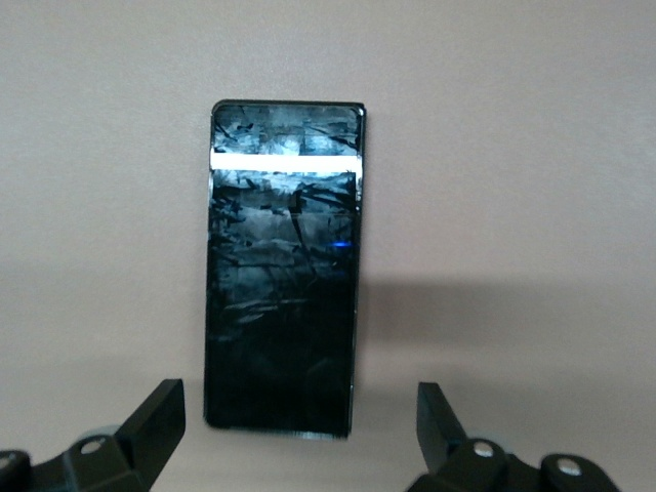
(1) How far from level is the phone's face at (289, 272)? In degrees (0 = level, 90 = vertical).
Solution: 1°
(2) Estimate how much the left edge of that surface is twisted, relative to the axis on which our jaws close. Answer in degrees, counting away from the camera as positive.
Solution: 3
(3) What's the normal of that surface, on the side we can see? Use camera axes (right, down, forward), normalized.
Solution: (-0.05, 0.06, -1.00)
